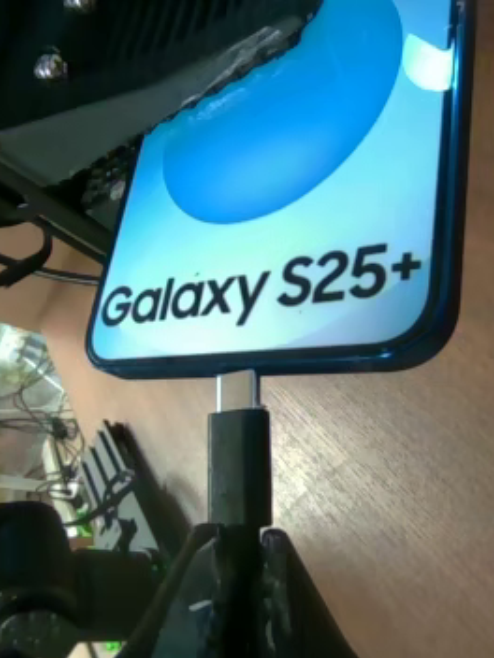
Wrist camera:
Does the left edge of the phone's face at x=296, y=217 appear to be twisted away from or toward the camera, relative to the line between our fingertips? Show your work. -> Normal (right, down, forward): [-0.57, -0.36, -0.74]
Line between the fingertips: [1.00, 0.01, -0.01]
Result: Away
